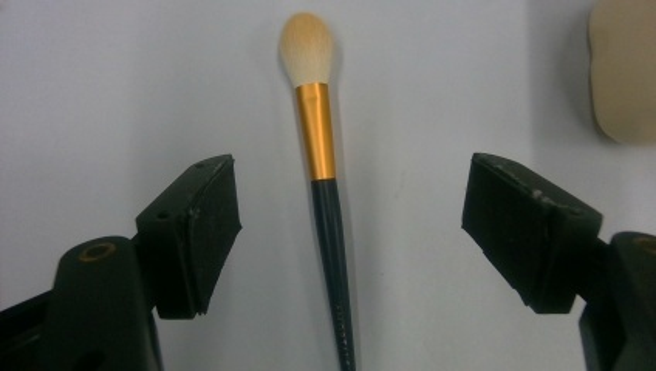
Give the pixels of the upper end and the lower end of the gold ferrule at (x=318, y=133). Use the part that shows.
(x=311, y=84) and (x=324, y=179)
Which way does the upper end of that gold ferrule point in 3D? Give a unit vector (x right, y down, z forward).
[-0.14, -0.99, 0.02]
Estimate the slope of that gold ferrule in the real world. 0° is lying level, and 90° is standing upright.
1 deg
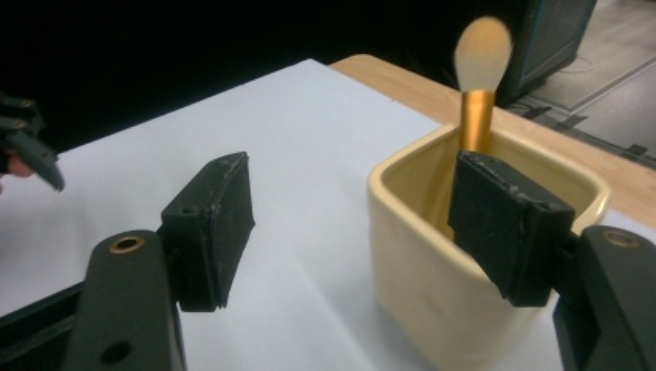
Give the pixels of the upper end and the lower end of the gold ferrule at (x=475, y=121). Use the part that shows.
(x=478, y=90) and (x=472, y=151)
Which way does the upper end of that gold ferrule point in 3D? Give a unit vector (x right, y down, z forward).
[0.03, -0.99, -0.17]
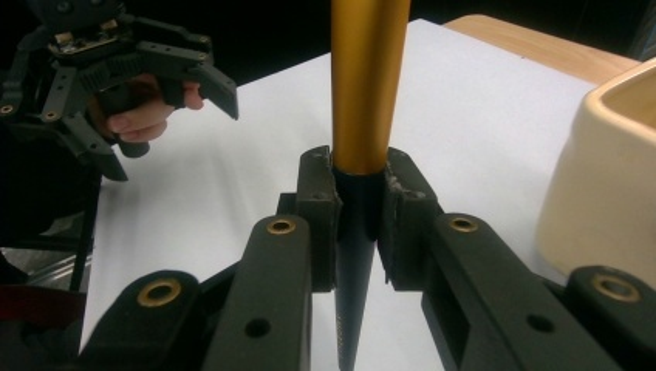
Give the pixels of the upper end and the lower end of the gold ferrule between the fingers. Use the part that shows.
(x=366, y=0) and (x=359, y=173)
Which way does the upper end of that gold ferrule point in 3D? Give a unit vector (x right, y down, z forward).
[-0.02, -0.78, -0.63]
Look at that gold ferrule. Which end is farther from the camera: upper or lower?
lower
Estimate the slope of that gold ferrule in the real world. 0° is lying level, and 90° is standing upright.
79 deg
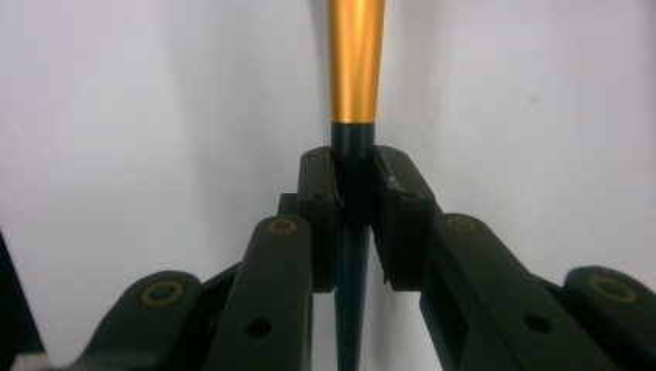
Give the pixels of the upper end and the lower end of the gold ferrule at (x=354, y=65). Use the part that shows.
(x=356, y=0) and (x=352, y=123)
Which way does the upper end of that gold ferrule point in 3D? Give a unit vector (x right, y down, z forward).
[0.01, -0.93, -0.36]
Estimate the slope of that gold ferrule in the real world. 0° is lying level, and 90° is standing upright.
12 deg
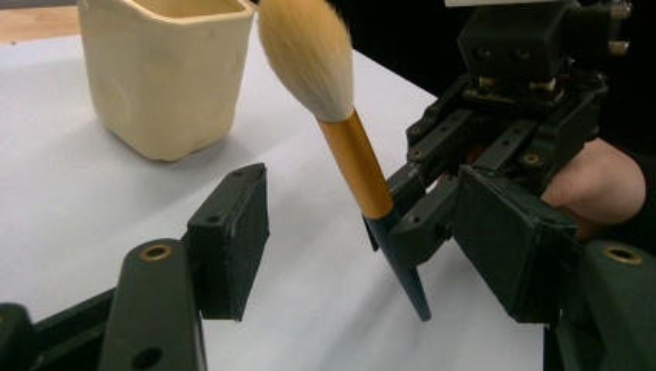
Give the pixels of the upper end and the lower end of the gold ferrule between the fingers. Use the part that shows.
(x=335, y=113) and (x=382, y=217)
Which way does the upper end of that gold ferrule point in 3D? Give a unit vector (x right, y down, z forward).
[-0.38, -0.65, -0.66]
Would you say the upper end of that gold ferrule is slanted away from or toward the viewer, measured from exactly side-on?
toward
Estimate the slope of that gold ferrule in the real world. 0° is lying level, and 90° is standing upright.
49 deg
